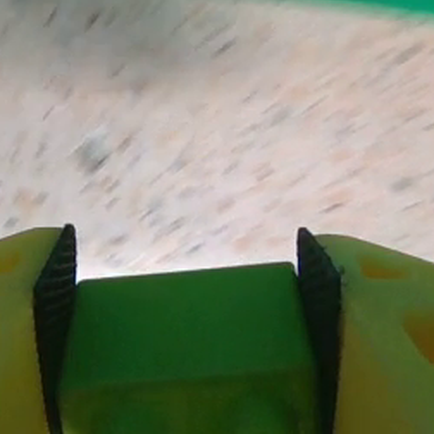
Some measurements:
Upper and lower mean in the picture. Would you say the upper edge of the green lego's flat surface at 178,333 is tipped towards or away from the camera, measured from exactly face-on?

away

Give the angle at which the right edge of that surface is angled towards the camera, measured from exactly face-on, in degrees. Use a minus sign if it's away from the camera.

5

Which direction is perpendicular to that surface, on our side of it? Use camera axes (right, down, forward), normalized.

x=-0.03, y=-0.74, z=-0.67

